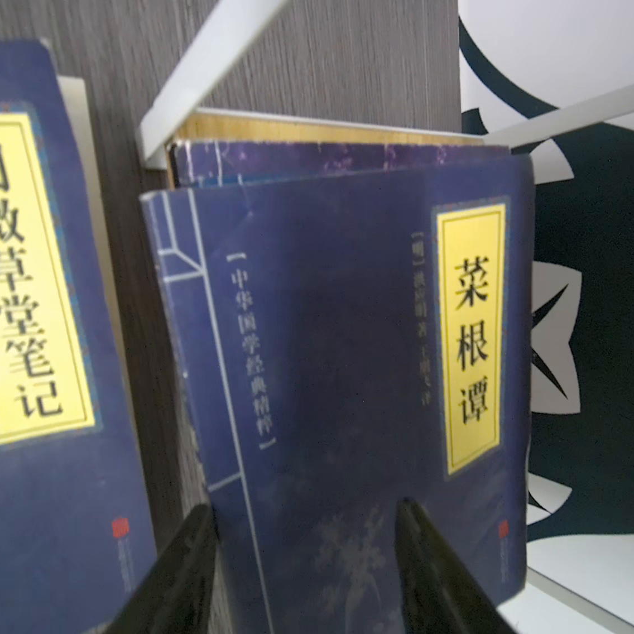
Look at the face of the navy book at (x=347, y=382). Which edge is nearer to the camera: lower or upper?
The upper edge.
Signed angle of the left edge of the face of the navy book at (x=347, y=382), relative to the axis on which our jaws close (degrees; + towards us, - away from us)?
30
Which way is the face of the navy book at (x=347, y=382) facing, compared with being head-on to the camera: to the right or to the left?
To the right.
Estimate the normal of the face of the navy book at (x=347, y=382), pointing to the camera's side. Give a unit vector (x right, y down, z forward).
x=0.51, y=0.14, z=-0.85
